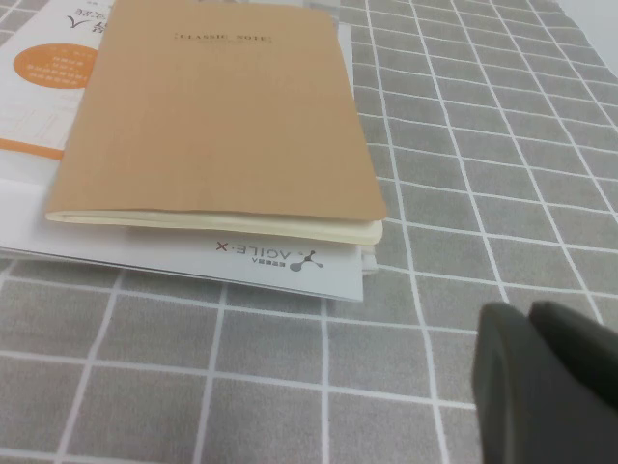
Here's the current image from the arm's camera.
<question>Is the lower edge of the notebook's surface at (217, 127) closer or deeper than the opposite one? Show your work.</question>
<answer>Normal (right, down, forward): (0.13, -0.72, -0.69)
Result: closer</answer>
